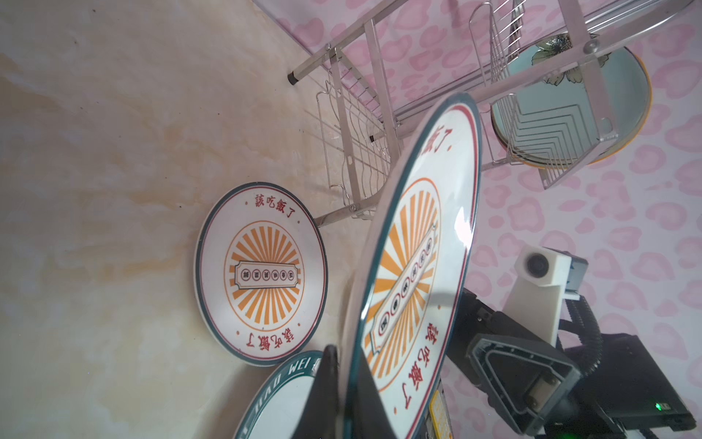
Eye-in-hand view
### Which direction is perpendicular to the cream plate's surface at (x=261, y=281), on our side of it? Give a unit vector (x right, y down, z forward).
(0.84, -0.23, -0.48)

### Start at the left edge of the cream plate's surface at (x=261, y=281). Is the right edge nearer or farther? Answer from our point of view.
farther

